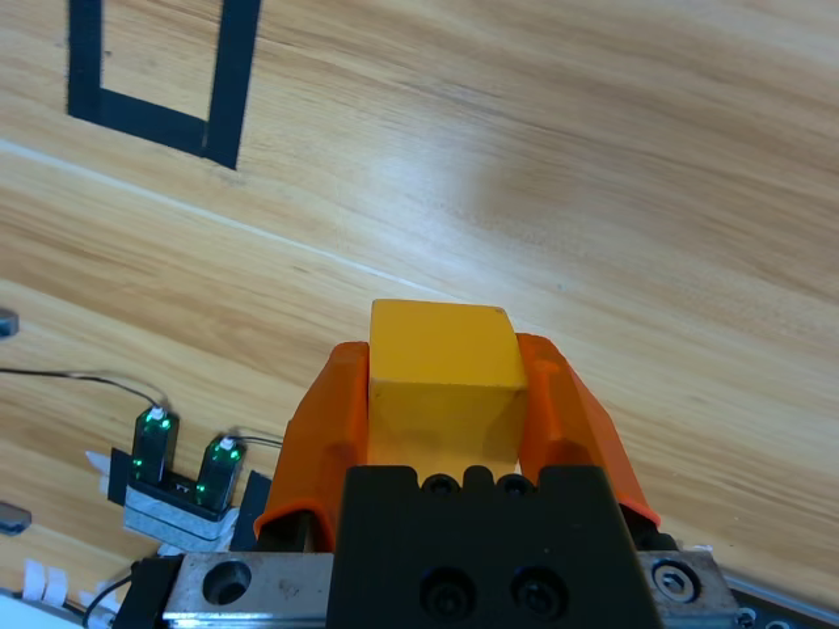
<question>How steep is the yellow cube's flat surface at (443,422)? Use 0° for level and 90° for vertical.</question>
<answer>13 deg</answer>
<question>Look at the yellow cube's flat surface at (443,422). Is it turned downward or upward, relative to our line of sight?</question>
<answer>Down</answer>
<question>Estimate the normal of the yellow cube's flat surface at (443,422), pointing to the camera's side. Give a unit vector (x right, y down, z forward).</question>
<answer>[0.03, 0.48, -0.88]</answer>
